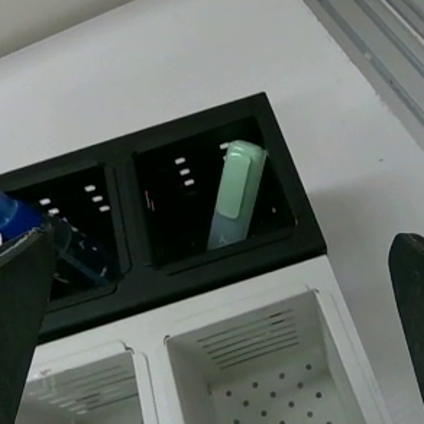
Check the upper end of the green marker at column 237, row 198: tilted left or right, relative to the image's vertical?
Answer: Right
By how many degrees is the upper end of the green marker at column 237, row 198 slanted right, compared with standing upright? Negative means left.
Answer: 30
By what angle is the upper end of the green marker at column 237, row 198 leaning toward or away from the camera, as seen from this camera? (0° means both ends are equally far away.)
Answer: 28 degrees toward
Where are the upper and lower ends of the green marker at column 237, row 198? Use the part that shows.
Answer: column 250, row 143 and column 223, row 253
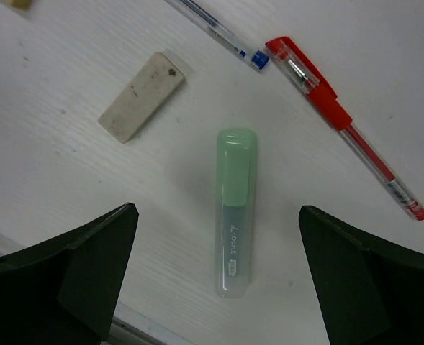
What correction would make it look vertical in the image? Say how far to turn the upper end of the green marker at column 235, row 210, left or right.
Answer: Turn it 2 degrees left
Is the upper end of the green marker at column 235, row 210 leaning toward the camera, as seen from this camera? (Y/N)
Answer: Y
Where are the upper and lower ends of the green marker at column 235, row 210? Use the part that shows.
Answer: column 237, row 128 and column 231, row 297
